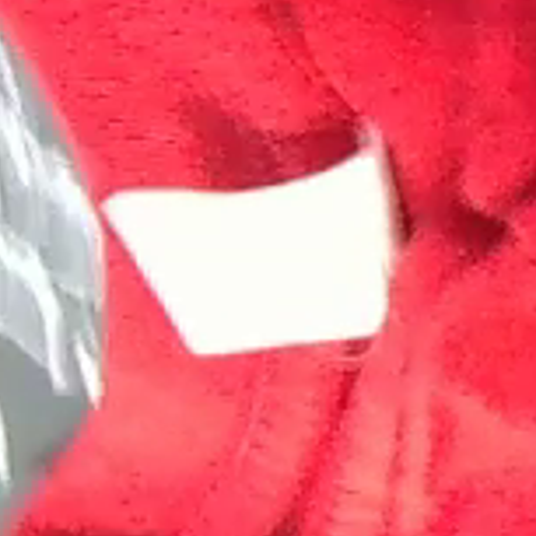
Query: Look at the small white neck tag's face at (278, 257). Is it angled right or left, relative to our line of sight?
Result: Left.
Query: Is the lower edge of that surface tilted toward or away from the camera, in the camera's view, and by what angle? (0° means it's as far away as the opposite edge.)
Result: 41 deg away from the camera.
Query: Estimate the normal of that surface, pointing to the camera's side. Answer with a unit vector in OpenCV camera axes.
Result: [-0.28, 0.64, -0.72]
